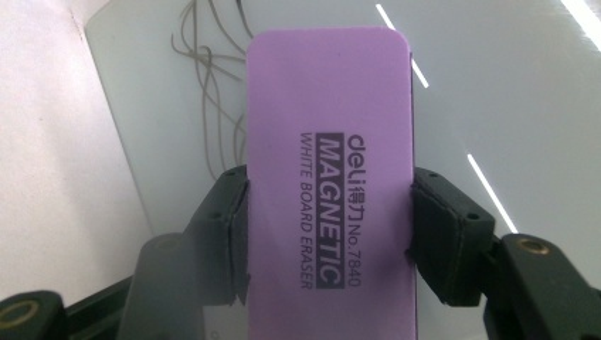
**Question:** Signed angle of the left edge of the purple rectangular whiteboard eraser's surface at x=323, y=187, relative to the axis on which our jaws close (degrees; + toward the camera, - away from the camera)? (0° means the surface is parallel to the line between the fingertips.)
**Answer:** -4

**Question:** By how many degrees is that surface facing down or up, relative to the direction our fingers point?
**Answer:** up by 20°

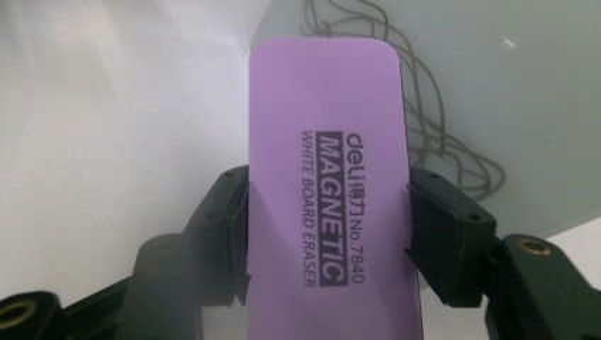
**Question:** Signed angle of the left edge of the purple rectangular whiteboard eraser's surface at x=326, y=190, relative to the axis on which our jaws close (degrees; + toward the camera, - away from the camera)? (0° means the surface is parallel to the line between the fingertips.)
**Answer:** 1

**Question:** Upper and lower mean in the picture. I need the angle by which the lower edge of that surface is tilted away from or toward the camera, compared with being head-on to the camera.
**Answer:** toward by 6°

